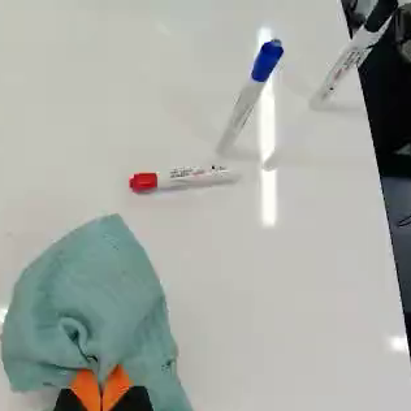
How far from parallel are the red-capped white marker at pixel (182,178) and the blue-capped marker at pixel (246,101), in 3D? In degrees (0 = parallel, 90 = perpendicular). 89°
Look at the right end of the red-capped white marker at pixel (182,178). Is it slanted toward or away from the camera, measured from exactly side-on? away
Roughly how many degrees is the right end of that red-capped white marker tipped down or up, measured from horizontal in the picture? 7° up
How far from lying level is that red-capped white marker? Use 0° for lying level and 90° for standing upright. 0°
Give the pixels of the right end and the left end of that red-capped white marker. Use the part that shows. (239,171) and (129,184)
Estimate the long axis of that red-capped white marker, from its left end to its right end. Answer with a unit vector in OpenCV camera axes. [0.93, -0.06, 0.35]
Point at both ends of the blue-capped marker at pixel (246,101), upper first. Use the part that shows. (276,39) and (220,155)
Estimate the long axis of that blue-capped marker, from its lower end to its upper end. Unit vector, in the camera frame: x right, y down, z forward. [0.26, -0.52, -0.82]
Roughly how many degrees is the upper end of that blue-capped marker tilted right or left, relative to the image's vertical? 26° right
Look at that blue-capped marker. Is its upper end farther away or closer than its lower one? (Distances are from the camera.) closer
